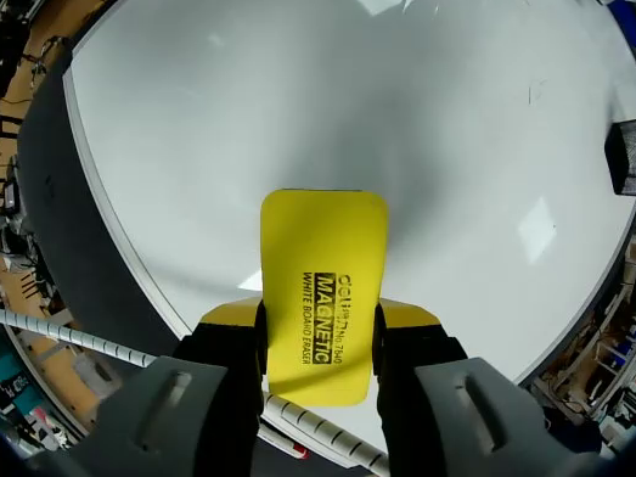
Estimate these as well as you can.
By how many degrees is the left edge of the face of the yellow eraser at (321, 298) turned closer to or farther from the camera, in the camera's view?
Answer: Closer by 1°.
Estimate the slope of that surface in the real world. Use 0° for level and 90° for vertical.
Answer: 3°.
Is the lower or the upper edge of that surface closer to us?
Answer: Upper.
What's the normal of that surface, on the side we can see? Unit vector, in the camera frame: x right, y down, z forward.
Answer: x=0.00, y=0.16, z=-0.99
